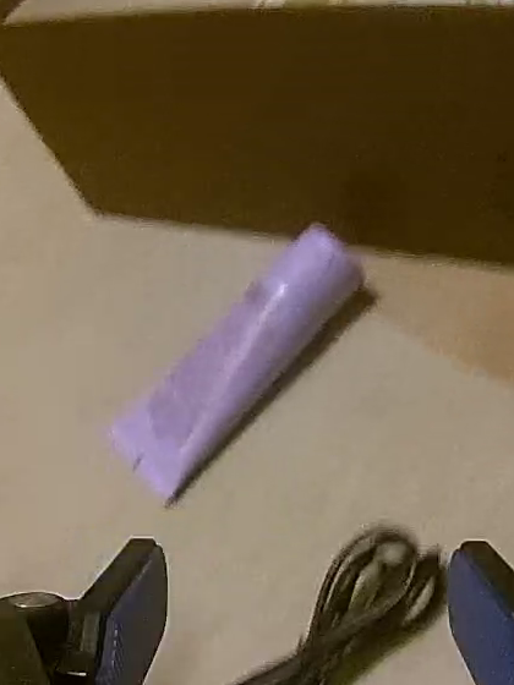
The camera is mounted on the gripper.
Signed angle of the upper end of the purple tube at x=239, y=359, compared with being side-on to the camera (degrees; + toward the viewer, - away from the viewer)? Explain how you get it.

Ends: upper x=342, y=244; lower x=136, y=475
Axis, lower to upper (right, down, forward): x=0.66, y=-0.75, z=-0.01
Result: 2

